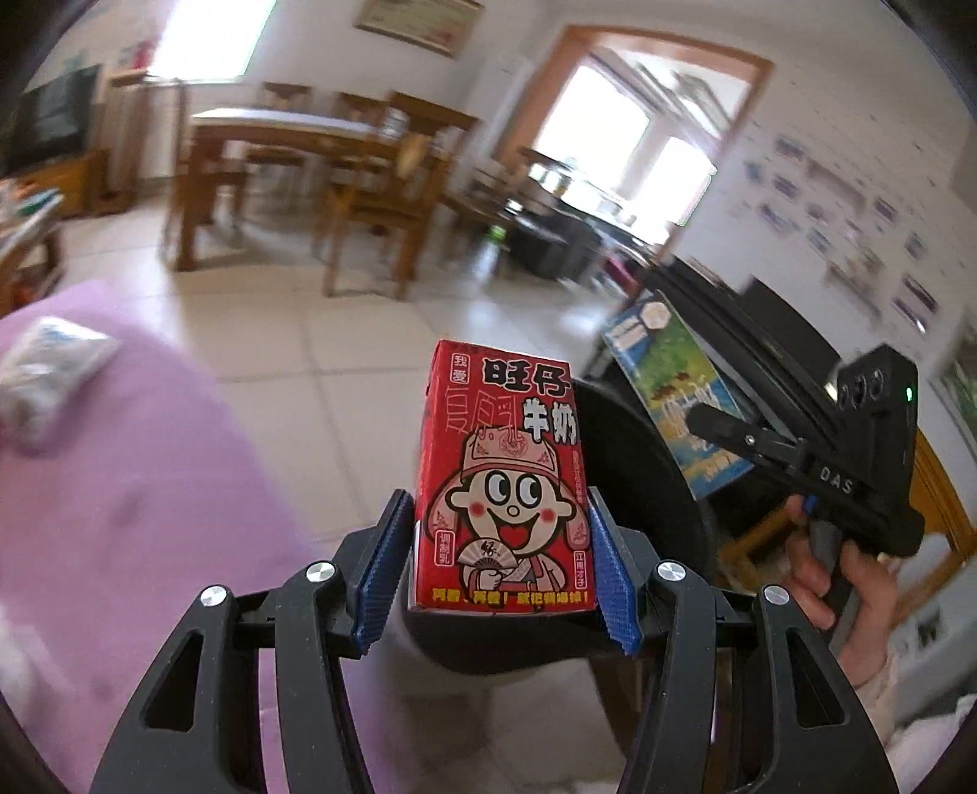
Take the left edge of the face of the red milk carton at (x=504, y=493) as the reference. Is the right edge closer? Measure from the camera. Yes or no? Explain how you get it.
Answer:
Normal (right, down, forward): x=0.19, y=-0.55, z=-0.81
Result: No.
